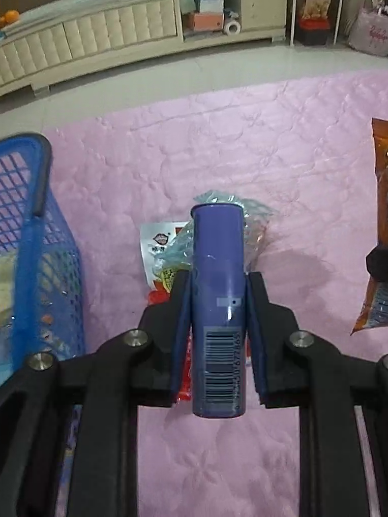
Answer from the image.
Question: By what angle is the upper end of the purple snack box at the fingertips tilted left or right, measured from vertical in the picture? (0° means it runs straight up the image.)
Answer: 3 degrees left

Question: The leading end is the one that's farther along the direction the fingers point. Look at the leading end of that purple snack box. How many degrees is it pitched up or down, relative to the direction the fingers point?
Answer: 56 degrees up

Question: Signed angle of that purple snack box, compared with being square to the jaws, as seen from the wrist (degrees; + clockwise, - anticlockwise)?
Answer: -3

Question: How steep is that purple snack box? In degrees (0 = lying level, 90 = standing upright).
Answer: 21 degrees

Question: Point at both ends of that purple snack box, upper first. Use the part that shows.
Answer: [214, 203] and [224, 418]

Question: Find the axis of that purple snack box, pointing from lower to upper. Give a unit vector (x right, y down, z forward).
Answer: x=-0.03, y=-0.99, z=0.13

